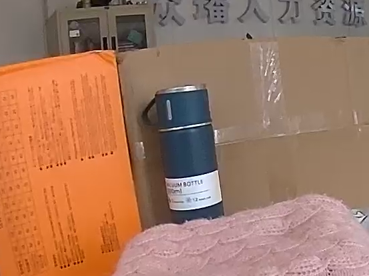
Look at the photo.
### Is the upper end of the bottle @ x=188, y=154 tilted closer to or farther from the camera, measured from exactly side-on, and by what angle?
6 degrees closer to the camera

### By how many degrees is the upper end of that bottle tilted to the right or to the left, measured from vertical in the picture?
8 degrees to the left

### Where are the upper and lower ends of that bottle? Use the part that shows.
x=180, y=86 and x=198, y=221

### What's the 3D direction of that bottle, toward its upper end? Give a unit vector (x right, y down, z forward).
(-0.14, -0.99, -0.07)

